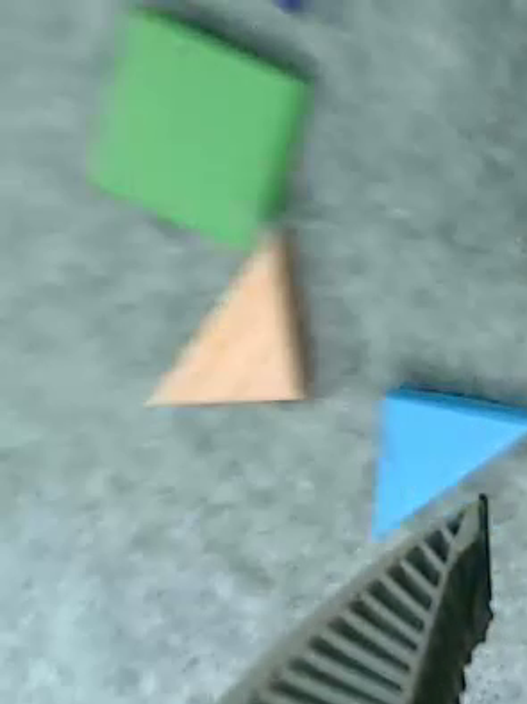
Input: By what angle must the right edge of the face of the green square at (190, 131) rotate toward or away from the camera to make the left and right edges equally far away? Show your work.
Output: Normal (right, down, forward): x=-0.42, y=0.19, z=-0.89
Result: turn it 29 deg away from the camera
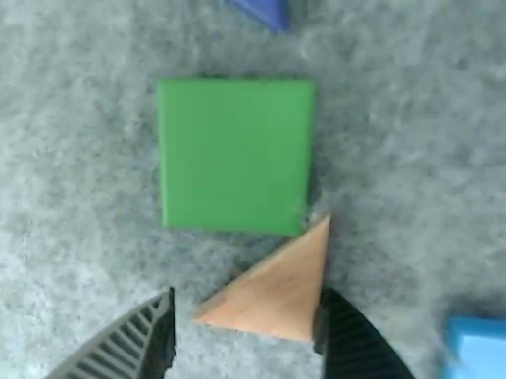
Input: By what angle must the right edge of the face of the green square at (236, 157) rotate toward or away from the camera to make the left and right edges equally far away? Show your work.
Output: Normal (right, down, forward): x=-0.11, y=0.26, z=-0.96
Result: turn it 9 deg away from the camera
